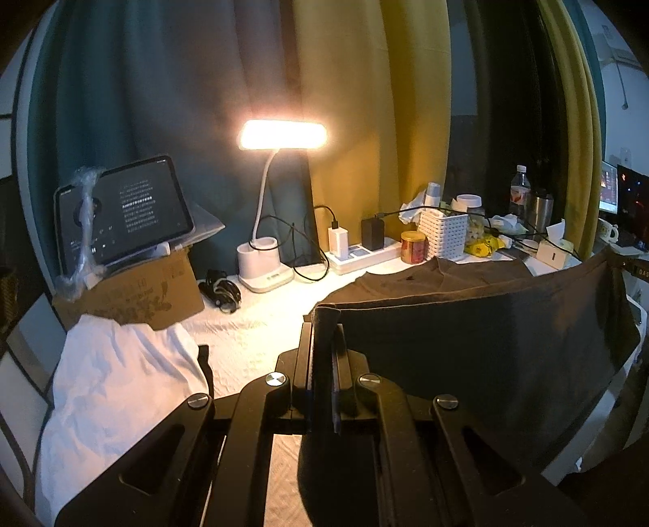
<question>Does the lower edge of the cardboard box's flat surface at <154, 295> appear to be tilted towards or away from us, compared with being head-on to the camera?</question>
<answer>away from us</answer>
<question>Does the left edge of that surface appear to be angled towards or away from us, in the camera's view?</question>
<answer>towards us</answer>
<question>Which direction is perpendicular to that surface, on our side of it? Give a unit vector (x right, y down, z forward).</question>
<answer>x=0.72, y=0.36, z=-0.60</answer>
